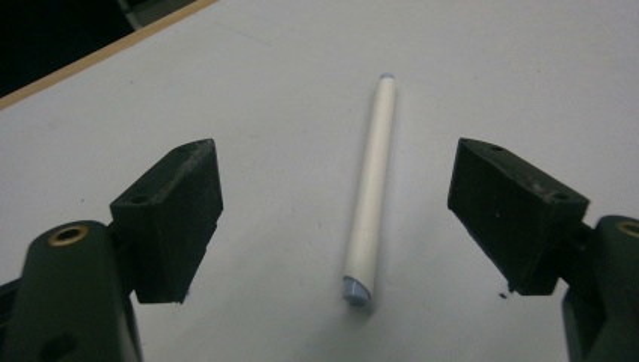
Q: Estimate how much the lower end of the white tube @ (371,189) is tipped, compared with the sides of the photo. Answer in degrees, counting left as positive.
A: 8
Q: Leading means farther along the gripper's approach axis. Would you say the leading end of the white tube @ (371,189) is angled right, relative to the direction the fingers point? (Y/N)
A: Y
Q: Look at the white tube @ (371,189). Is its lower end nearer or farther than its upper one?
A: nearer
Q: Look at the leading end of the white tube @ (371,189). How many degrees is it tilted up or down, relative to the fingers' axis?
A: up by 35 degrees
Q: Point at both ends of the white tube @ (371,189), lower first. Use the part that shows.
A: (354,304) and (387,74)
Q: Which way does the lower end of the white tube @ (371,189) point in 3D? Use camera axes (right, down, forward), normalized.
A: [-0.21, 0.77, -0.60]
